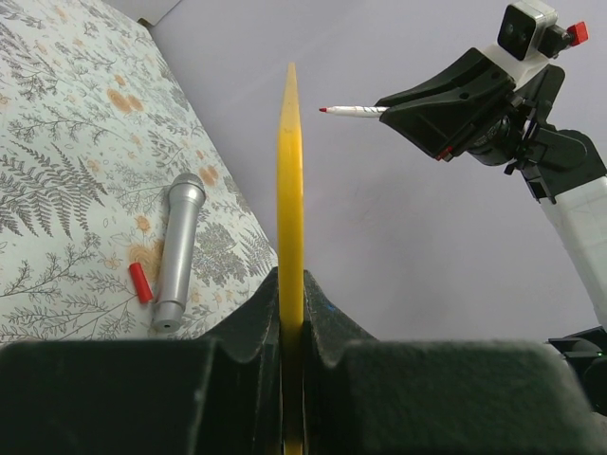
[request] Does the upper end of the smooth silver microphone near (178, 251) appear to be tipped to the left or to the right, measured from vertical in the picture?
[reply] Right.
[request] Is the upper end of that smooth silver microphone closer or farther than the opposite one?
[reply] Farther.
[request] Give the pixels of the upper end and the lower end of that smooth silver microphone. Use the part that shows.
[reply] (190, 173) and (166, 332)
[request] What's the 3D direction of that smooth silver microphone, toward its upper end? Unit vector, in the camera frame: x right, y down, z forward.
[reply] x=-0.13, y=-0.69, z=0.72
